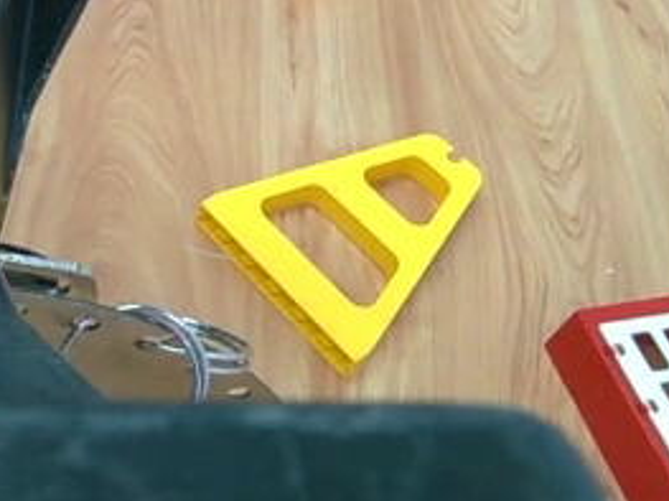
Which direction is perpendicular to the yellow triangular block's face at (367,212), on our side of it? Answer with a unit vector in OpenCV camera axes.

x=0.28, y=-0.54, z=-0.80

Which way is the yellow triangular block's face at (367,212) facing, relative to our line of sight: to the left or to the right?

Right

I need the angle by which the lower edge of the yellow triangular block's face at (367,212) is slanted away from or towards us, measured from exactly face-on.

Towards by 36 deg

